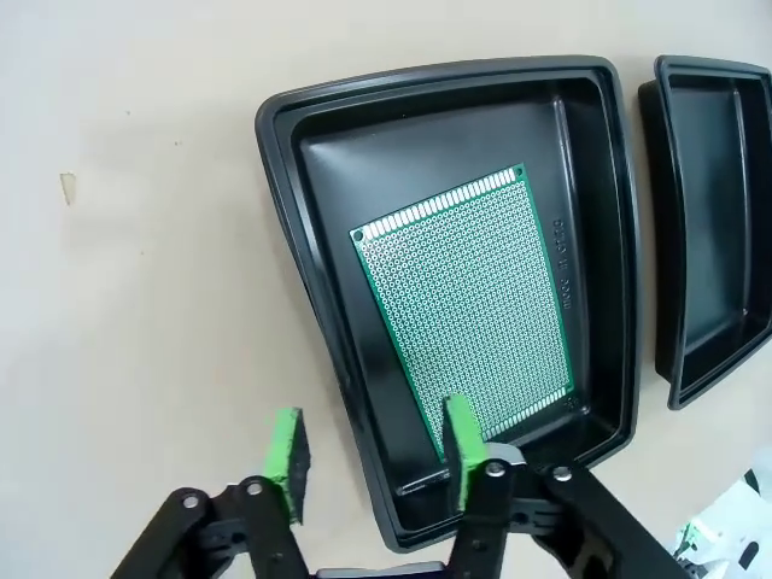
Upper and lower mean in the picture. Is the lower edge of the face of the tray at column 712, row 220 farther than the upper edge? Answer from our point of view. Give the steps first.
Normal (right, down, forward): [0.23, 0.24, -0.94]
Result: yes
